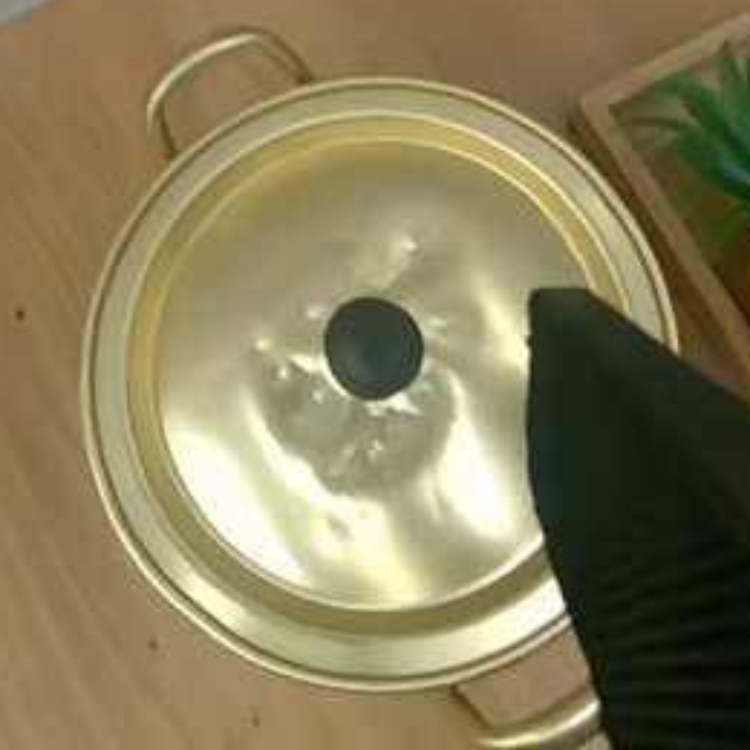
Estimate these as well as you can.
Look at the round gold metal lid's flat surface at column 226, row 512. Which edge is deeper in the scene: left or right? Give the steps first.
Normal (right, down, forward): x=-0.10, y=-0.12, z=-0.99
Result: the left edge

